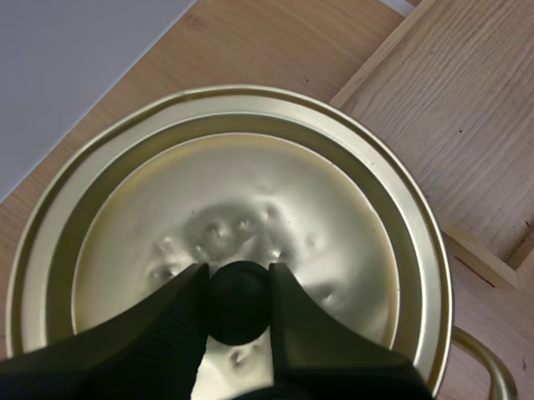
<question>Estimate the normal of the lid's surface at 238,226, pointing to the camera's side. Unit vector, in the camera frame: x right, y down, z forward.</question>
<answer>[0.02, -0.04, -1.00]</answer>
